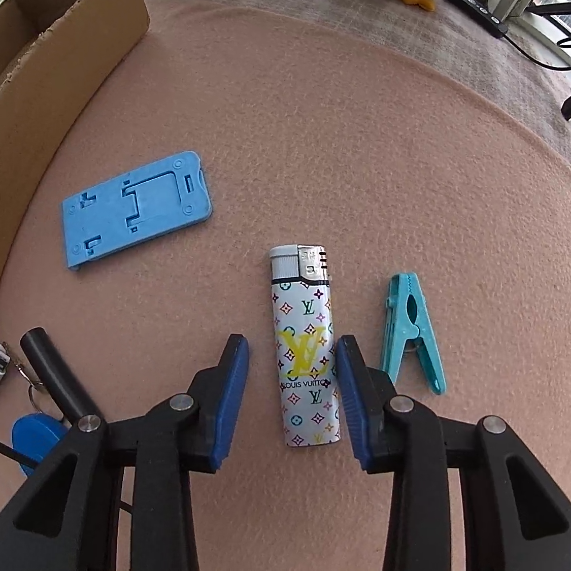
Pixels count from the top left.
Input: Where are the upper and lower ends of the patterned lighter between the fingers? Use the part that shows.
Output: x=294, y=244 and x=314, y=445
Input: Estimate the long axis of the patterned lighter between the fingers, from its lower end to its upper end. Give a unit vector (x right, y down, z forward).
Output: [-0.10, -0.99, 0.06]
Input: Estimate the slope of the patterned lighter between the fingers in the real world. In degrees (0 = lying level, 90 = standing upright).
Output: 3°.
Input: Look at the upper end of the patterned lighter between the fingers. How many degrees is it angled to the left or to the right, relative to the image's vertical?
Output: Left by 6°.
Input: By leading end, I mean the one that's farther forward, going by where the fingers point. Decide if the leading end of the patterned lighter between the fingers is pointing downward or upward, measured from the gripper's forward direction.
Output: Up.
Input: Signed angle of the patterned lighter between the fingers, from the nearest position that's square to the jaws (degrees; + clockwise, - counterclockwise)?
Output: -6
